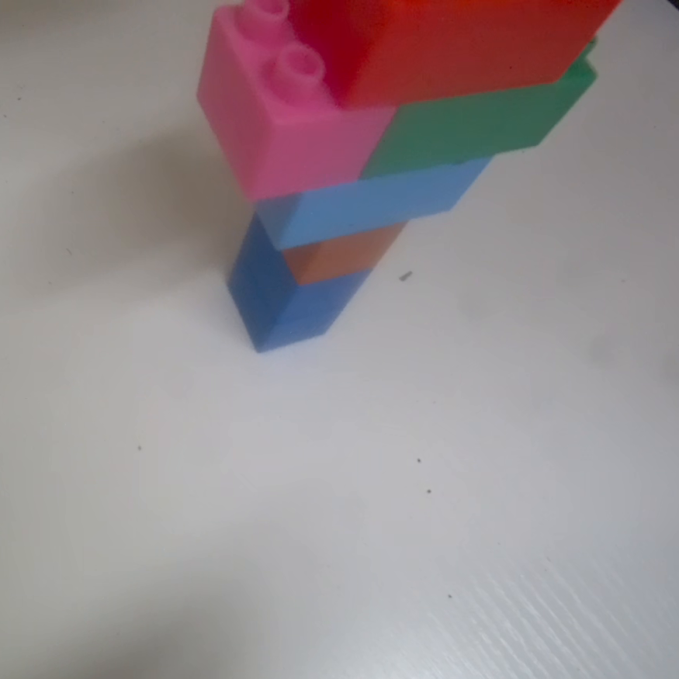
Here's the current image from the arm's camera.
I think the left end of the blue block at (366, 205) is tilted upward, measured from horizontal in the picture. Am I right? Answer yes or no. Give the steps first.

Ends: left (259, 232); right (490, 174)
Result: no

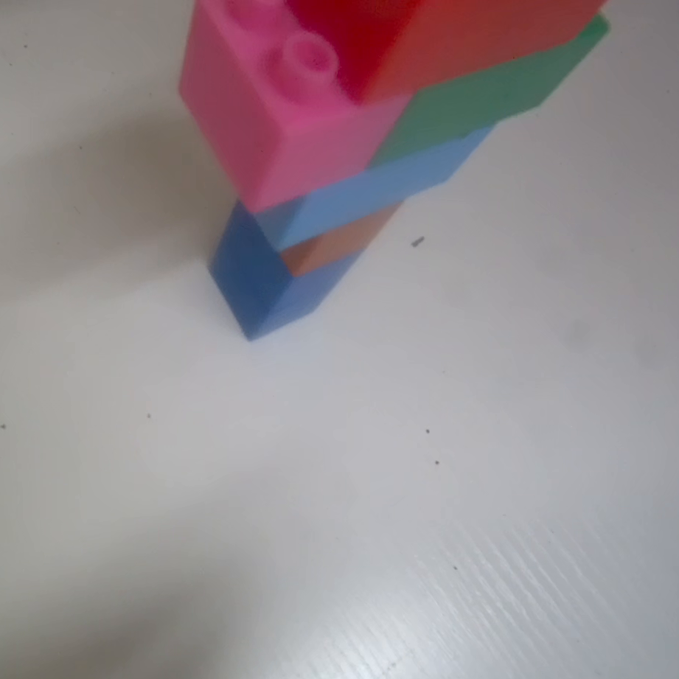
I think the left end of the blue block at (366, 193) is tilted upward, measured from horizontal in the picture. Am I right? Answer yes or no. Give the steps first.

Ends: left (262, 237); right (493, 140)
Result: no

